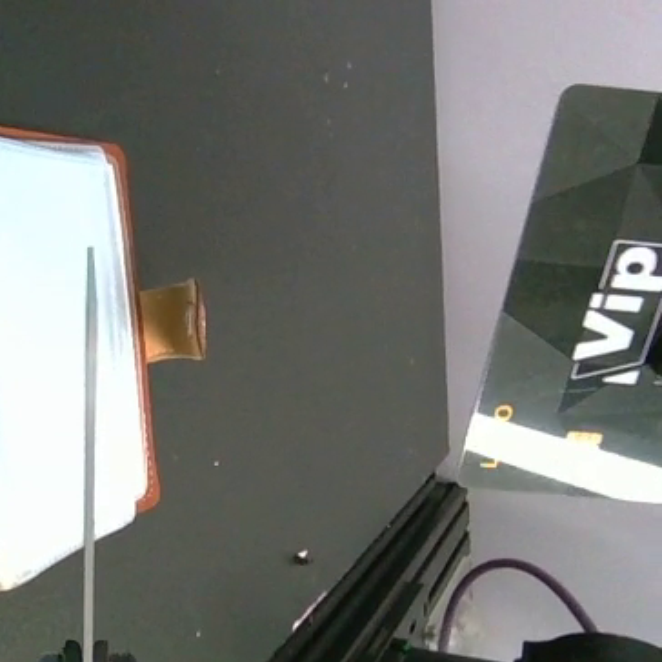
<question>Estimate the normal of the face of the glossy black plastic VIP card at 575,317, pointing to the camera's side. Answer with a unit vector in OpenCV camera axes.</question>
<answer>x=0.12, y=0.22, z=-0.97</answer>
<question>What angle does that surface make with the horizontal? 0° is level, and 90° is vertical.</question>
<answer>67°</answer>
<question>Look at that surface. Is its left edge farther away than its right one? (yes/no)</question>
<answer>no</answer>
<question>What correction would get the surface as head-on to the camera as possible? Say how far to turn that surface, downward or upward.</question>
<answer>turn it 14° up</answer>
